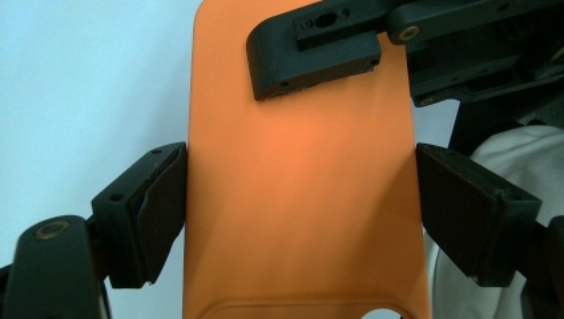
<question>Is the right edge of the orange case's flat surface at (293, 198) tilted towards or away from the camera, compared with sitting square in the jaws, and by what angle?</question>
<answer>away by 2 degrees</answer>
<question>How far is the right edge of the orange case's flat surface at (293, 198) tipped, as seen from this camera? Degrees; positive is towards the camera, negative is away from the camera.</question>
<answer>-4</answer>
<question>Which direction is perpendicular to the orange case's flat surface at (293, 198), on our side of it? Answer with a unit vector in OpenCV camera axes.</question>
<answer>(0.03, -0.17, -0.99)</answer>
